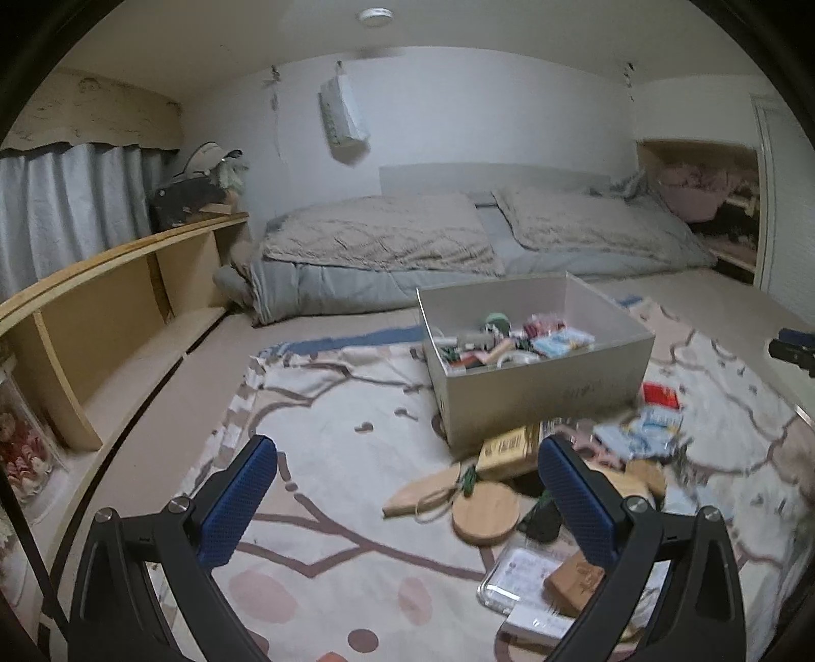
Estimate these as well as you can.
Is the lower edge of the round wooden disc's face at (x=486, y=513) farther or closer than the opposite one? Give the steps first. Normal (right, down, forward): x=-0.15, y=-0.91, z=-0.40
Result: closer
